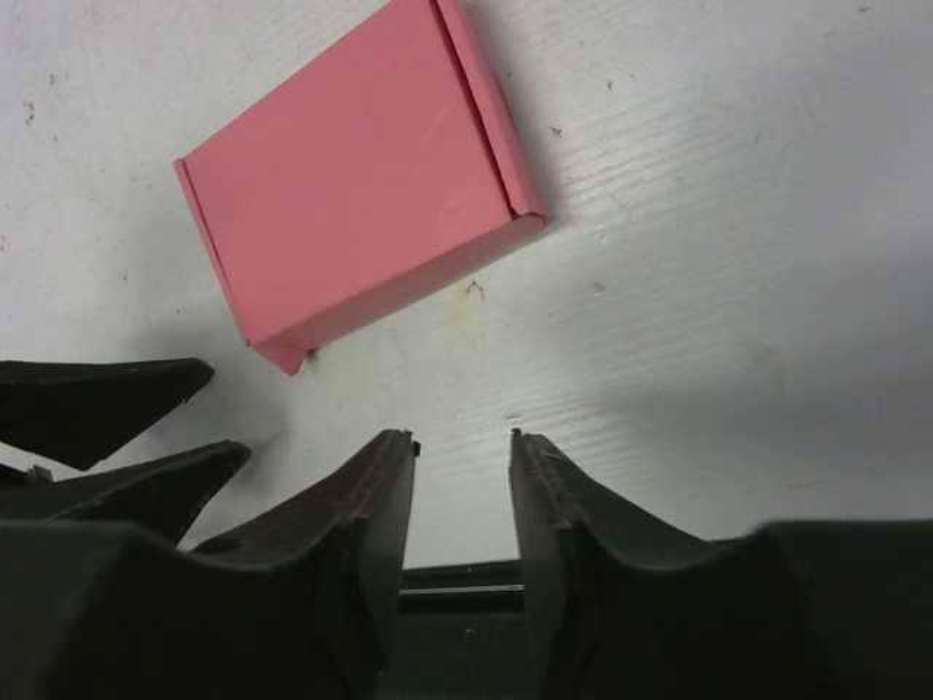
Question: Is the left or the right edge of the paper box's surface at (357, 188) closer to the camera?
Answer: right

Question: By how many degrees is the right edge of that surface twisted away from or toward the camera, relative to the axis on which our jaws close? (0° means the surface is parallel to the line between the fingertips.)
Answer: toward by 25°

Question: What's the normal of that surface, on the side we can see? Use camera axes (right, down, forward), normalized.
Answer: (-0.41, 0.15, -0.90)

